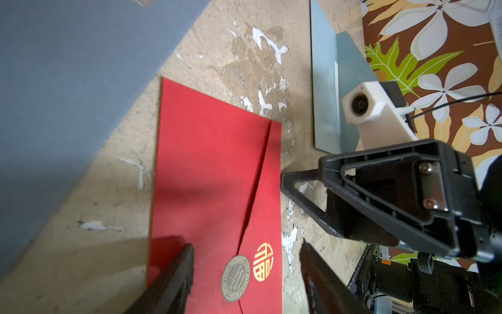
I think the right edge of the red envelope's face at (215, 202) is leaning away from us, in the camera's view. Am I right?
Yes

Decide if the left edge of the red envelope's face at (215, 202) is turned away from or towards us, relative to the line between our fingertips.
Towards

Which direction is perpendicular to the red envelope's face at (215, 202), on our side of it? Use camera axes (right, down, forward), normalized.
[0.72, -0.07, -0.69]

